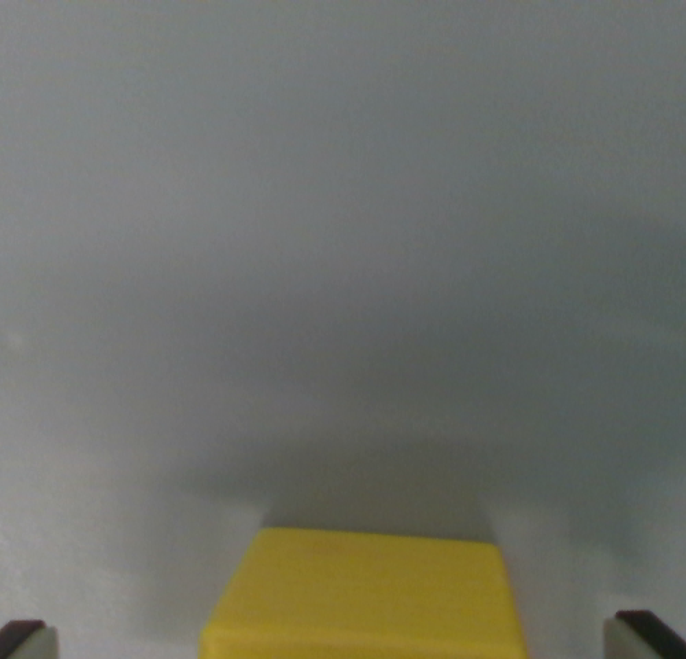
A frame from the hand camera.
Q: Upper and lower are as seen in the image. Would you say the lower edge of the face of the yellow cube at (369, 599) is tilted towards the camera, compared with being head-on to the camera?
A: yes
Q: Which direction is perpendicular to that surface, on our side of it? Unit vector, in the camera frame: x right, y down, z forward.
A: x=0.04, y=-1.00, z=-0.09
